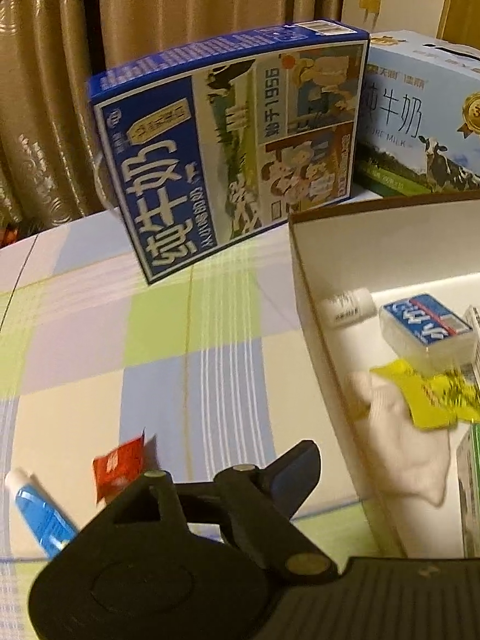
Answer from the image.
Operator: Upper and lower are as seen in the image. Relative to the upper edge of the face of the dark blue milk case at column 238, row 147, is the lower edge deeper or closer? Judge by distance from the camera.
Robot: deeper
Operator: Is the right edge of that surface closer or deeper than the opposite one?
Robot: deeper
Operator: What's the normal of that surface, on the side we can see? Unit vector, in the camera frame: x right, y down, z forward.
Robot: [0.43, 0.65, -0.63]
